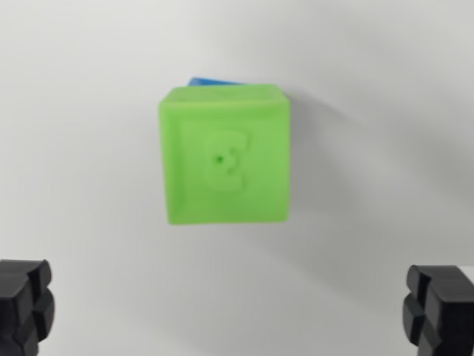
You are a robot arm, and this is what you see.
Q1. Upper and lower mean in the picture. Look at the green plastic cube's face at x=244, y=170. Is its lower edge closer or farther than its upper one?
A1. farther

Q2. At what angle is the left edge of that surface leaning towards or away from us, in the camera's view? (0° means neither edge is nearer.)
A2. 5° towards us

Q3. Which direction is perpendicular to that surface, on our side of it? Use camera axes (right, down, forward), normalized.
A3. [0.07, 0.34, -0.94]

